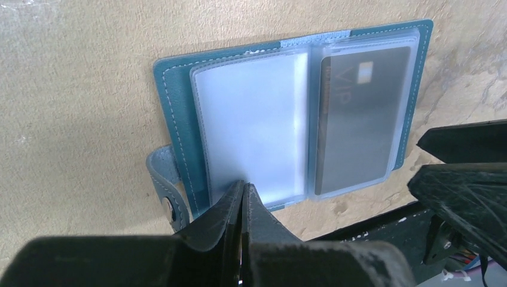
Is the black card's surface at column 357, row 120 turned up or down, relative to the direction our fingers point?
Up
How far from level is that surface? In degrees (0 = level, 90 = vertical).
2 degrees
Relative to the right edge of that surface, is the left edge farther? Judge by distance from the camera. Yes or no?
No
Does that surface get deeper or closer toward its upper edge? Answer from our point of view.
Closer
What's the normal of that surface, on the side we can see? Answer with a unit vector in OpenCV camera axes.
[0.32, 0.41, -0.85]
